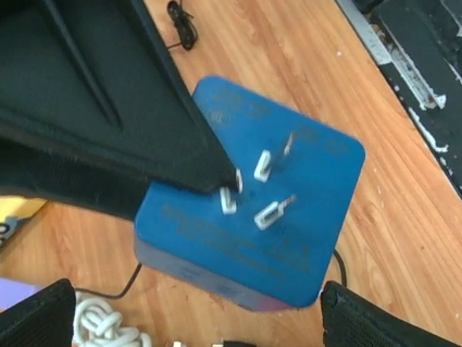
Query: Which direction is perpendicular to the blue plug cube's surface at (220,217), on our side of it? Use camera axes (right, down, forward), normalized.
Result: [0.14, -0.27, -0.95]
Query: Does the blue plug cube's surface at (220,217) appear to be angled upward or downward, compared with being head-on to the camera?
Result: Upward
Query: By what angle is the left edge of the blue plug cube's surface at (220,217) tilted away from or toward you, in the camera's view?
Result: Toward me by 7°
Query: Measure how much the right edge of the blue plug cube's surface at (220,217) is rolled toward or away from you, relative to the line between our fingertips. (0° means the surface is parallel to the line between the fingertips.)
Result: Away from me by 4°
